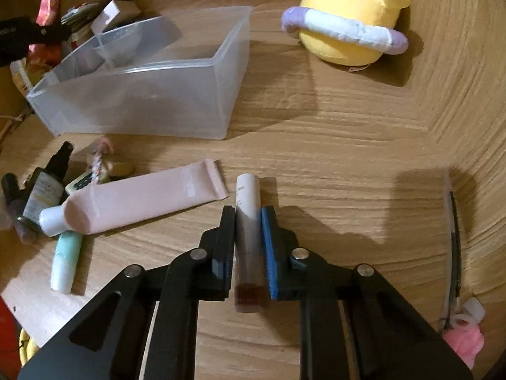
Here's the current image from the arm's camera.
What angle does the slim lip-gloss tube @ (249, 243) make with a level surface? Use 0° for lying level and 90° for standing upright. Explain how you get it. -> Ends: upper (247, 173); lower (251, 312)
Axis, lower to upper (right, down, forward): x=-0.04, y=-0.87, z=0.49
Up: x=-0.04, y=-0.50, z=-0.87
Result: 1°
